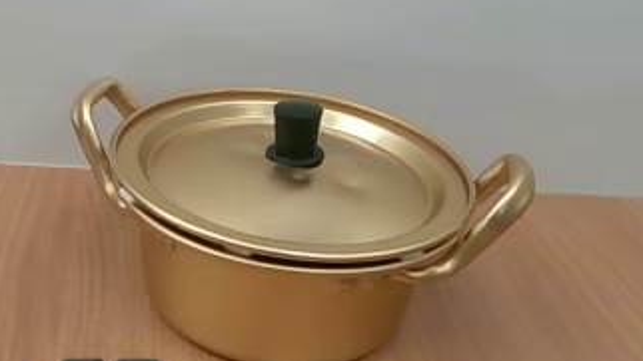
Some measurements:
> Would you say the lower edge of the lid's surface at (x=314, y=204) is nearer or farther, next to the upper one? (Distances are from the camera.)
Nearer.
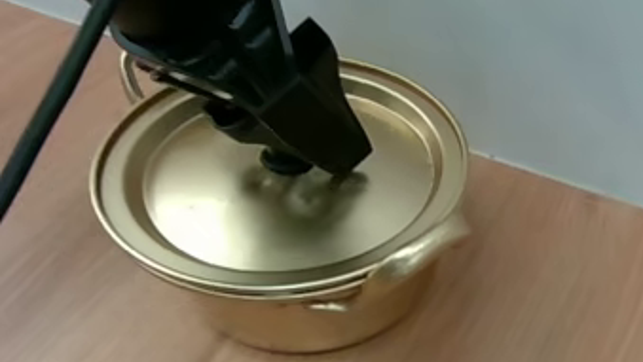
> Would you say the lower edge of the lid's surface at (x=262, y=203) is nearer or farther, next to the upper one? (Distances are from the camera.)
Nearer.
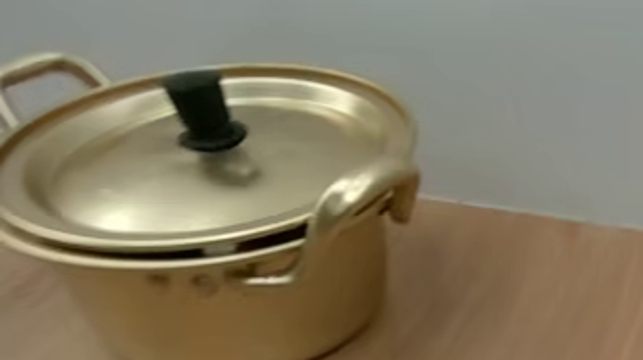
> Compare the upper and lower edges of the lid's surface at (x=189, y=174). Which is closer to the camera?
Lower.
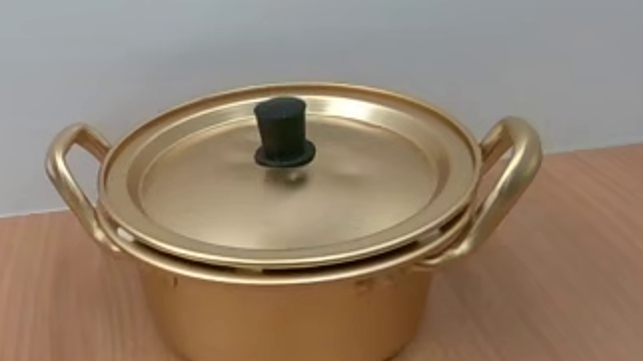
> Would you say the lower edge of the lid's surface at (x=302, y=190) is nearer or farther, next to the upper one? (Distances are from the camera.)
Nearer.
